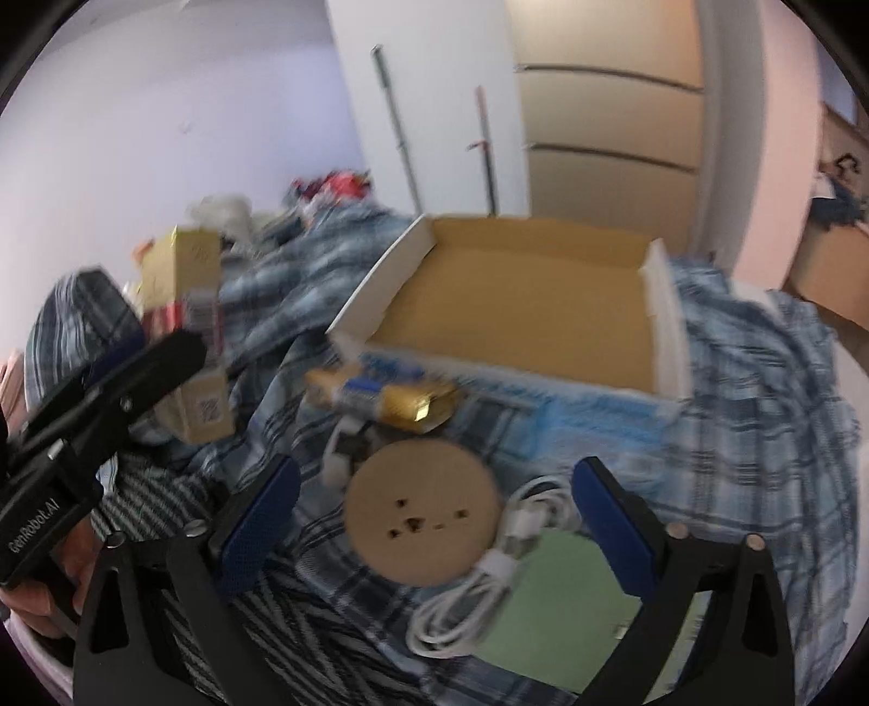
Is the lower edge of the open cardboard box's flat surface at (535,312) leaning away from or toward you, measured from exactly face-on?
Toward.
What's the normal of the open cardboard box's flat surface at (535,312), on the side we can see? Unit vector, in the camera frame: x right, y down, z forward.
(-0.17, -0.66, -0.74)
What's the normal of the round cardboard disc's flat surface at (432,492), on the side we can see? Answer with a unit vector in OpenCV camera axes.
(-0.05, -0.61, -0.79)
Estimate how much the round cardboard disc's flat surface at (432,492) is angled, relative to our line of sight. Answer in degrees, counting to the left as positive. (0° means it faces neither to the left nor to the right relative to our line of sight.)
3
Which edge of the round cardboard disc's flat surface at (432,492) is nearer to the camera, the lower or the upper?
Lower.
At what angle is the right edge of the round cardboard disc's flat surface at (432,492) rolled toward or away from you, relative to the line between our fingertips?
Toward by 3 deg.
